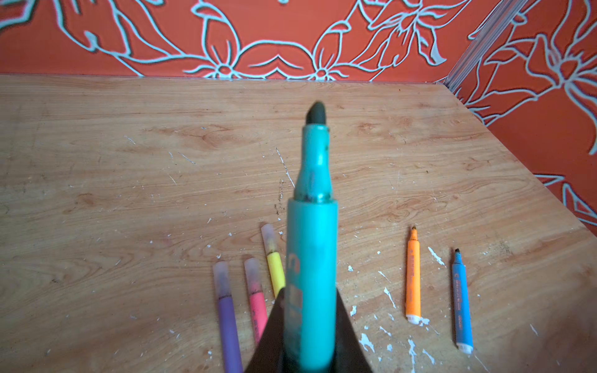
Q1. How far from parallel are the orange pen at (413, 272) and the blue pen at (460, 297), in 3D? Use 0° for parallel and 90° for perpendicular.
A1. 4°.

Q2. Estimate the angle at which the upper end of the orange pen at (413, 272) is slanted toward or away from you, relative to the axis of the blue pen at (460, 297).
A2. Toward me by 2°.

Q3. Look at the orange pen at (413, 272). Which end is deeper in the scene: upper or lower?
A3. The upper end.

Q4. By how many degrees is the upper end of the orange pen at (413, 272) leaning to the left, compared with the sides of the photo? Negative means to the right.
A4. 0

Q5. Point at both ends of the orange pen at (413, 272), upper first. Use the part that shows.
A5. (413, 227) and (413, 323)

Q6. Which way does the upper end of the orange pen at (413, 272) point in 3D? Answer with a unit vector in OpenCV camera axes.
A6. x=0.33, y=-0.76, z=0.57

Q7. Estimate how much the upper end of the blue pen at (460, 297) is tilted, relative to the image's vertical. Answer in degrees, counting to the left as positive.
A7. 5

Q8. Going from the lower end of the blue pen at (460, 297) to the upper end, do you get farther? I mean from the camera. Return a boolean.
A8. True

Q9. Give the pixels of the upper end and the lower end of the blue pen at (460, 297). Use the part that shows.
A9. (457, 248) and (465, 353)

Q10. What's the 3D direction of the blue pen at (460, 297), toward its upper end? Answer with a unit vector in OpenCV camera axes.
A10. x=0.38, y=-0.72, z=0.57

